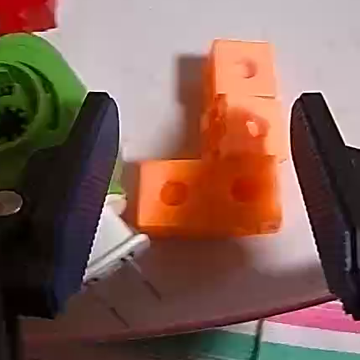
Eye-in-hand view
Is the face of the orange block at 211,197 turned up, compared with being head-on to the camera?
yes
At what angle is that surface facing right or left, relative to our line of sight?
1° left
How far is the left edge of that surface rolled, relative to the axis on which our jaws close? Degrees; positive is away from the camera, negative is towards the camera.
2
